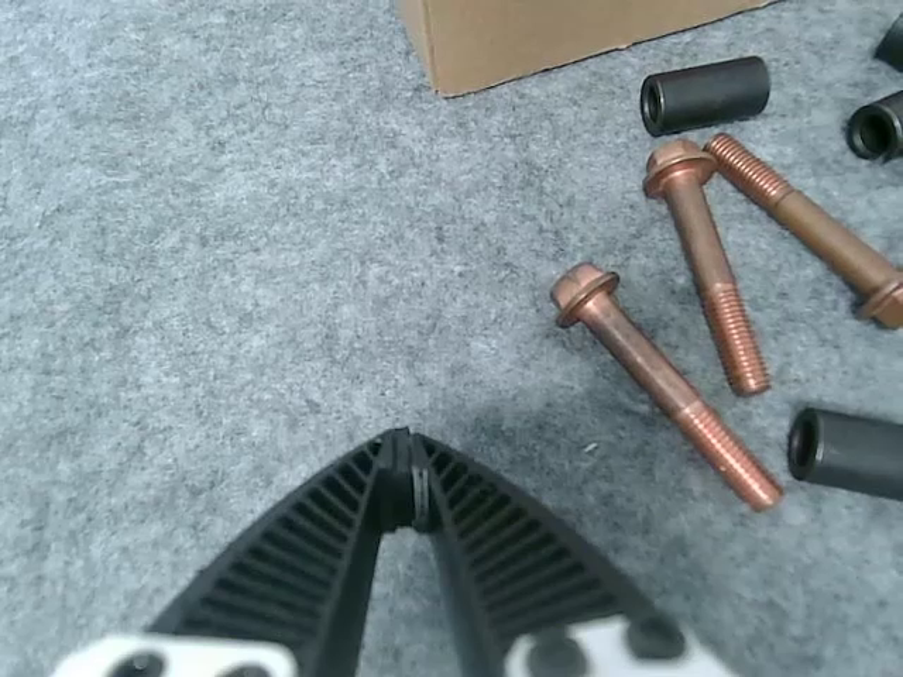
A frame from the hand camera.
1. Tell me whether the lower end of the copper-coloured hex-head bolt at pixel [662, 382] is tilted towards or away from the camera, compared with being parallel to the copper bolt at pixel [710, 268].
Away
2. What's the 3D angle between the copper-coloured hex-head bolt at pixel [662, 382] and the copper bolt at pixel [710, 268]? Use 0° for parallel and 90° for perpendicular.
28 degrees
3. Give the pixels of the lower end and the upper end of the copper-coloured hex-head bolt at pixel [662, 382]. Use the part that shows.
[774, 505] and [564, 274]
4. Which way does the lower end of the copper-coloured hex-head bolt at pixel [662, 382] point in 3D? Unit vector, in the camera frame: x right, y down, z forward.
[0.60, 0.75, -0.30]
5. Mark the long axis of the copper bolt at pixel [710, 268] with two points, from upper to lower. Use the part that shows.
[668, 142] and [753, 394]
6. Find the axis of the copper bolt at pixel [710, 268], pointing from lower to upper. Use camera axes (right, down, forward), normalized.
[-0.15, -0.92, 0.35]
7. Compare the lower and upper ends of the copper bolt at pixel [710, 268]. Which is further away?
Upper
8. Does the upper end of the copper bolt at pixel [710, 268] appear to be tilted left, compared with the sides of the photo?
Yes
